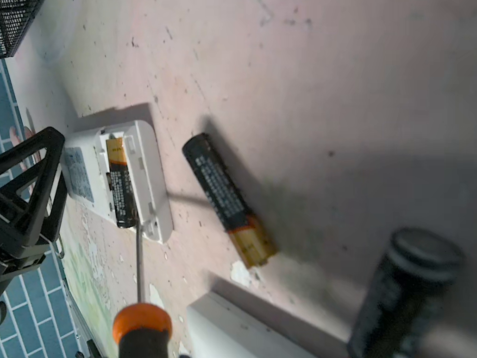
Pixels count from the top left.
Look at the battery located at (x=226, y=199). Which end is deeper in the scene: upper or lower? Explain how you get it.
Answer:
Ends: upper (x=191, y=138); lower (x=264, y=263)
Axis, lower to upper (right, down, forward): x=-0.52, y=-0.83, z=0.22
Result: Upper.
